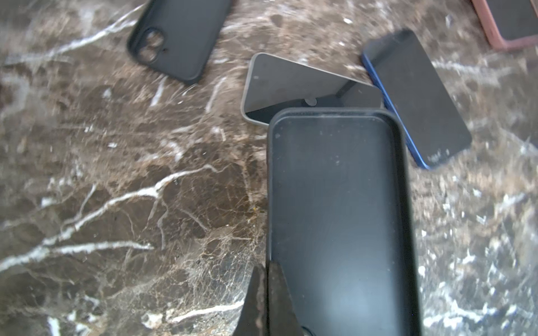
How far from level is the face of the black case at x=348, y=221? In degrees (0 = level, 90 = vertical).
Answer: 5 deg
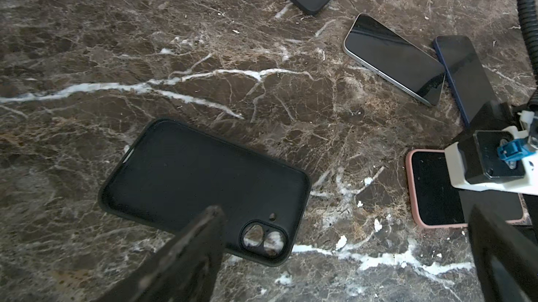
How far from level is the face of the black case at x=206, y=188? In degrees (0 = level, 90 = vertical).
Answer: 1 deg
